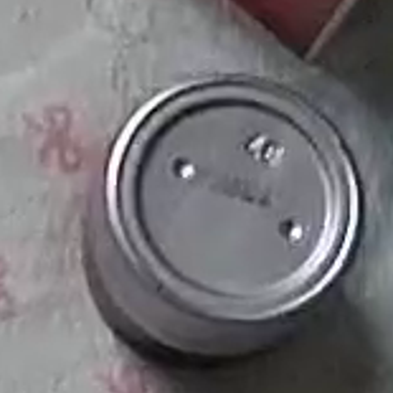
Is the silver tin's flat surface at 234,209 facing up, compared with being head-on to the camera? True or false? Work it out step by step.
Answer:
Normal (right, down, forward): x=0.20, y=-0.31, z=-0.93
Result: true
